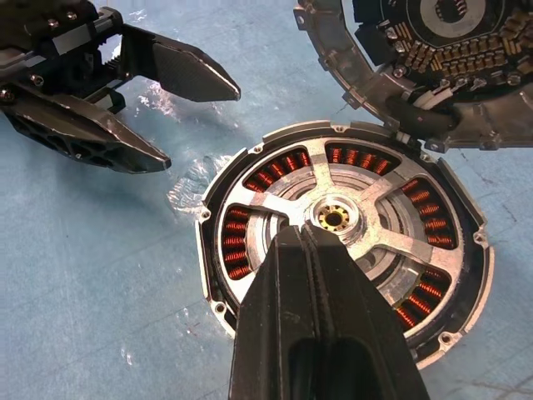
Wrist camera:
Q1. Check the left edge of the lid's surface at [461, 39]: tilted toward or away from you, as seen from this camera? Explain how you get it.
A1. Normal (right, down, forward): x=-0.65, y=0.63, z=-0.42
Result: away

